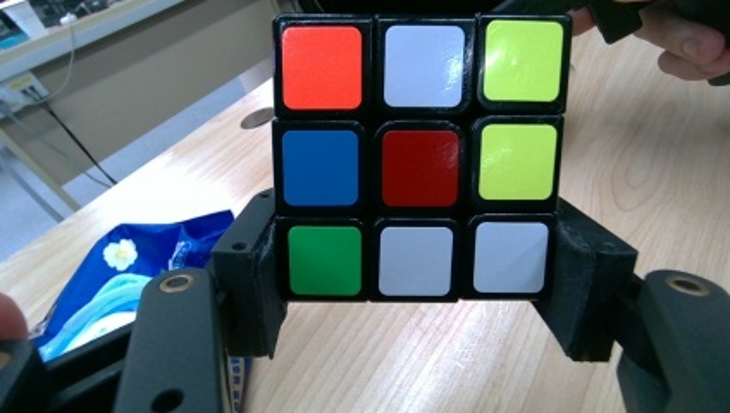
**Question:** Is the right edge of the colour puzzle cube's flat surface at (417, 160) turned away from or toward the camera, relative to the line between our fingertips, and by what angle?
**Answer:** toward by 1°

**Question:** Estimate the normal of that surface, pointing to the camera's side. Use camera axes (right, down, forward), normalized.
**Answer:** [-0.02, 0.19, -0.98]

